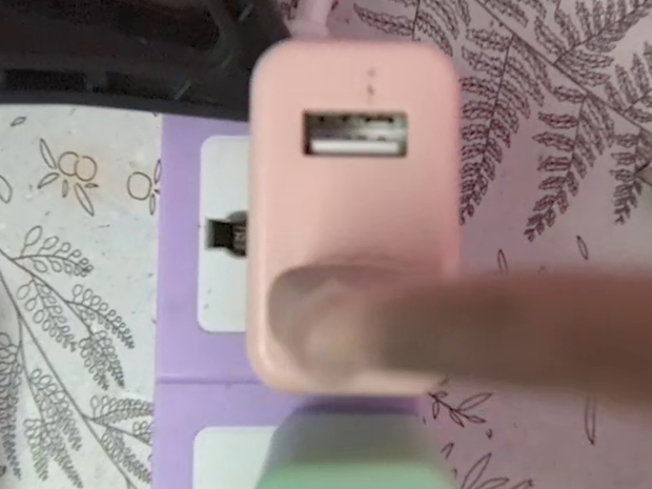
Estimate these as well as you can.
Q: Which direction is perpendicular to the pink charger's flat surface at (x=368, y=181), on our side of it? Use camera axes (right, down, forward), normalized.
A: [-0.01, -0.11, -0.99]
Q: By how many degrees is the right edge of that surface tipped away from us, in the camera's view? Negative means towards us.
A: 3
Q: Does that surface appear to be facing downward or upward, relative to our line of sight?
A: up
